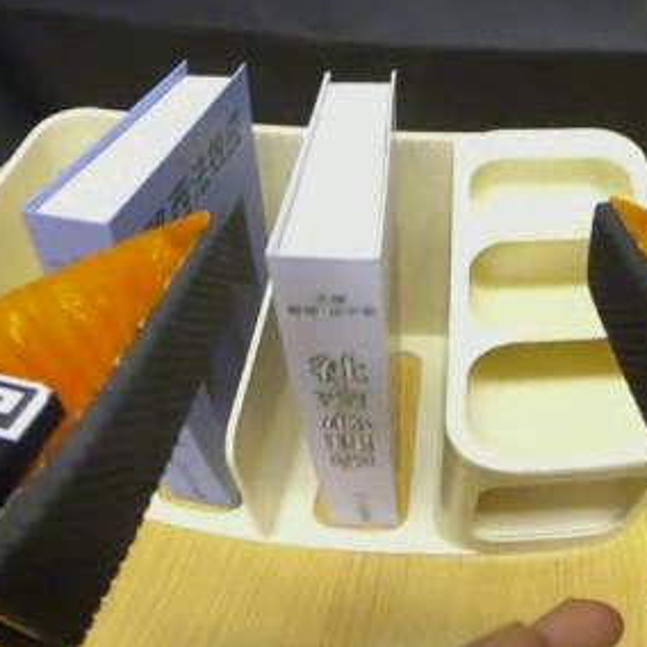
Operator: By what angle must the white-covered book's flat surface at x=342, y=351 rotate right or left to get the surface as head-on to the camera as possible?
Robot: turn it 7 degrees right
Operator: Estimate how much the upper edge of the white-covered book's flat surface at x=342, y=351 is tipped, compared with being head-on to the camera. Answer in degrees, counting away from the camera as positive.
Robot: -45
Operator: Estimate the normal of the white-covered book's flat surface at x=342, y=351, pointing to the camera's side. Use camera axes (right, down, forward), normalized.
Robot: x=-0.11, y=0.67, z=-0.73
